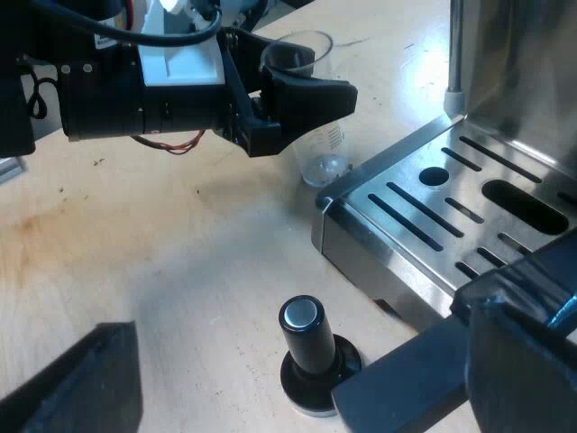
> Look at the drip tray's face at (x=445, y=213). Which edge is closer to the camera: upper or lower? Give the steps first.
Normal (right, down, forward): [-0.22, -0.69, -0.69]
Result: lower
